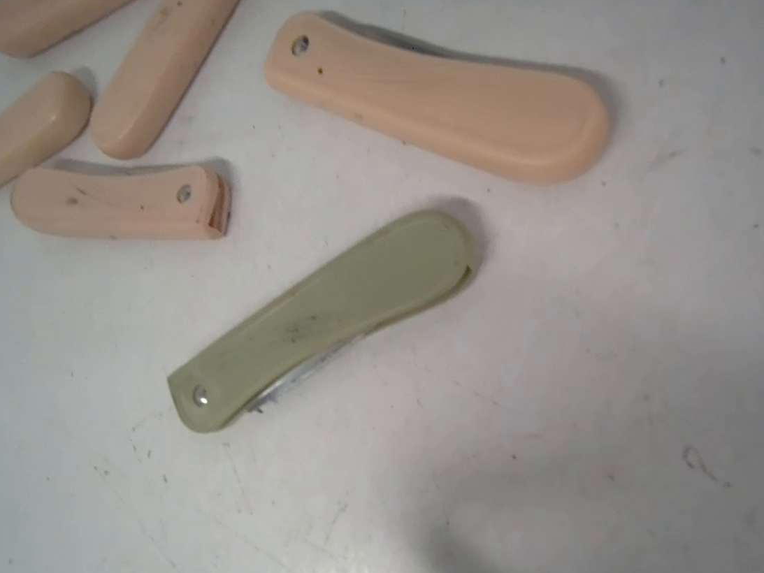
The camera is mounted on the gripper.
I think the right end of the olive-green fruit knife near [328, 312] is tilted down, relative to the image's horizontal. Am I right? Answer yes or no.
No
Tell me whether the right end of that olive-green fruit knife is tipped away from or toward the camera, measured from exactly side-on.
Toward
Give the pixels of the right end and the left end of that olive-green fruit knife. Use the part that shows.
[467, 225] and [173, 409]
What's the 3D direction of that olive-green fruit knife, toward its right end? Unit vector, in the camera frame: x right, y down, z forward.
(0.82, -0.48, -0.32)
